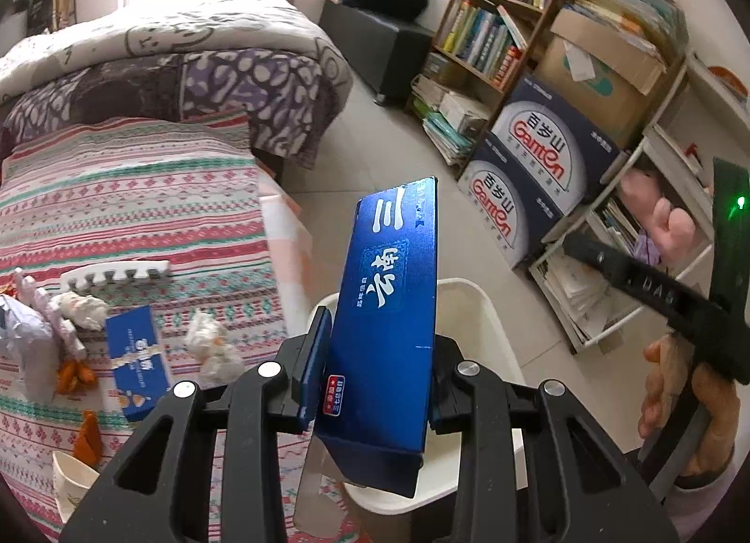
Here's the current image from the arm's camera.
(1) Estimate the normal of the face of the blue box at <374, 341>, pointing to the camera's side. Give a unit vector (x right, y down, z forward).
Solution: (-0.45, -0.45, -0.77)
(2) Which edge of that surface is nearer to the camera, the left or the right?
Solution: The right edge.
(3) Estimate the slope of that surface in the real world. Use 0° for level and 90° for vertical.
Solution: 44°.
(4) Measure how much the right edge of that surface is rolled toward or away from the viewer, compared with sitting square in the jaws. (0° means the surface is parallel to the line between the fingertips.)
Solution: 28° toward the viewer.
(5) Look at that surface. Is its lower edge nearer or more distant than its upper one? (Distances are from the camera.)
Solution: Nearer.
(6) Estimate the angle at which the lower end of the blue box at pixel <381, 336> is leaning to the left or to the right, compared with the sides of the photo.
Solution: 6° to the left.
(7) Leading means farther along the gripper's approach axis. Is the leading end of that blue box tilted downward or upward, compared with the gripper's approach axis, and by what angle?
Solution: 42° upward.
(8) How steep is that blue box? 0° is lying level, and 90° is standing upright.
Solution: 7°.
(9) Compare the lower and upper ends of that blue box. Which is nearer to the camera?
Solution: The lower end.
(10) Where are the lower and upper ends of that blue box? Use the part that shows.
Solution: <362, 494> and <395, 174>
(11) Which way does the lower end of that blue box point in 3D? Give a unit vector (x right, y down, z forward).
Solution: (-0.10, 0.88, -0.47)
